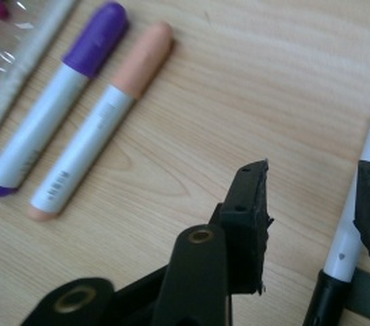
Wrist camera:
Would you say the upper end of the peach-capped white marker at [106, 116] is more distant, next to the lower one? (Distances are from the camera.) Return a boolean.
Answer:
False
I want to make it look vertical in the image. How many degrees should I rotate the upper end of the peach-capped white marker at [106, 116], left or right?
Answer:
Turn it 34 degrees left
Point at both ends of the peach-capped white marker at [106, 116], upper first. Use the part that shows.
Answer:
[168, 24] and [36, 219]
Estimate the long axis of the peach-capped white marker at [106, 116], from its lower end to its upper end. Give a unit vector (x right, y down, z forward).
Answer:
[0.53, -0.84, -0.14]
